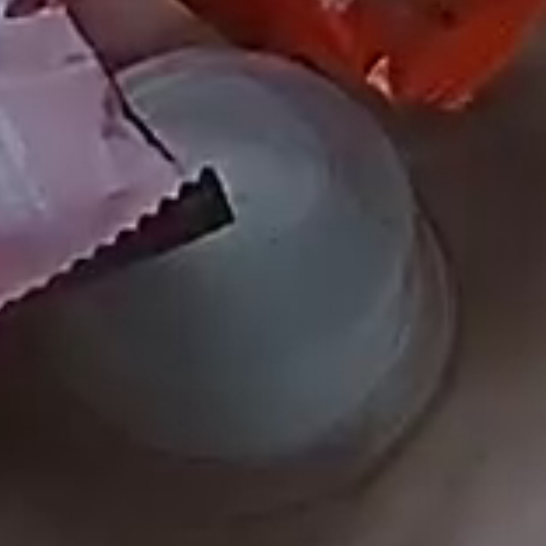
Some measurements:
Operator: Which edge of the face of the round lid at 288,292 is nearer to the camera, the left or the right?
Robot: left
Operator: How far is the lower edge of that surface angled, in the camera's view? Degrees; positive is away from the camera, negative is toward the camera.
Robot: 7
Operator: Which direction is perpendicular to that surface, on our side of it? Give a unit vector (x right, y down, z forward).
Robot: [0.38, 0.11, -0.92]
